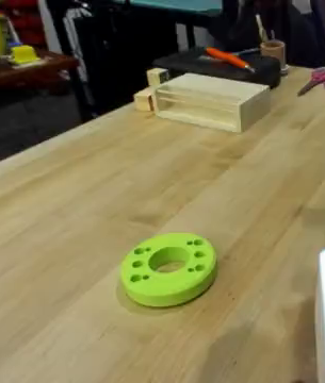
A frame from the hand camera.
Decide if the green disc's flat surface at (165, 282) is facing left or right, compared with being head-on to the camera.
Left.
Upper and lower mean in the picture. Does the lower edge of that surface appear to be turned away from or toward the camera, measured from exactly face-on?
Toward.
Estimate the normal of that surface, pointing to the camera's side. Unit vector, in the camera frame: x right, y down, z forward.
(-0.16, -0.84, -0.52)
